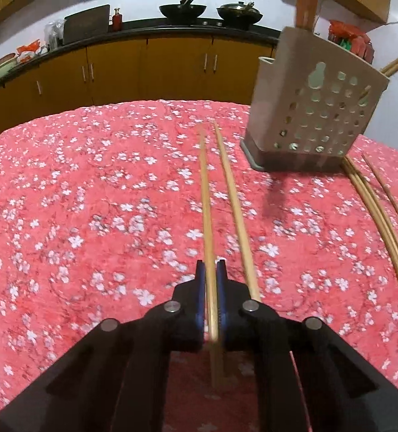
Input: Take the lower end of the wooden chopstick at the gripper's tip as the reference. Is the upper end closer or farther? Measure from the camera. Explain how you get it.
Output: Ends: upper (x=201, y=130); lower (x=218, y=388)
Axis, lower to upper (right, down, forward): (-0.02, -0.75, 0.66)
Result: Farther.
